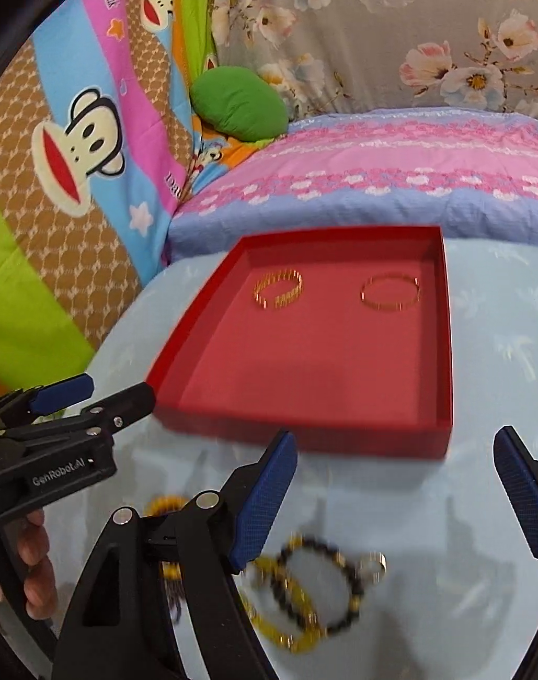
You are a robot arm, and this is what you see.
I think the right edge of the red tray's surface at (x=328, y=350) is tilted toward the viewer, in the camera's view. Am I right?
yes
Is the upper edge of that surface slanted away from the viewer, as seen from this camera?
yes
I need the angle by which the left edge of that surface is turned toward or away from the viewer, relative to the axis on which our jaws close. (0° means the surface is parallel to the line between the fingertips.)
away by 3°
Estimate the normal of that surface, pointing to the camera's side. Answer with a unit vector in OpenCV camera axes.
[-0.33, -0.68, -0.66]
